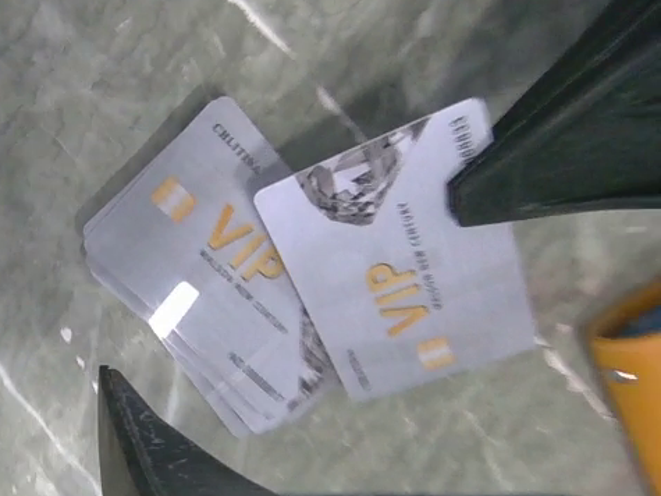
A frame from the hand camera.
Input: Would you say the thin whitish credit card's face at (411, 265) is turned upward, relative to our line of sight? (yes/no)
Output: no
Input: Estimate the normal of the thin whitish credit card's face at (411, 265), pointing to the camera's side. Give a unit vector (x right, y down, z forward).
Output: x=0.17, y=0.56, z=-0.81
